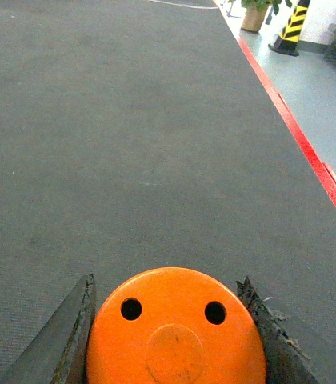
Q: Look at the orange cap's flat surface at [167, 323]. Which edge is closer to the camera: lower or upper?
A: Lower.
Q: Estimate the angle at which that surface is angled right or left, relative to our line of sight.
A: 0 degrees.
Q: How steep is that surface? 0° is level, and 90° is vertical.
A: 18 degrees.
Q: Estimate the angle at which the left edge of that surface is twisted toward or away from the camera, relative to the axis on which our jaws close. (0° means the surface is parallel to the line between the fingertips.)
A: Away by 5 degrees.
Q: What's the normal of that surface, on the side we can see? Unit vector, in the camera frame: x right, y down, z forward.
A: [0.00, -0.59, -0.81]
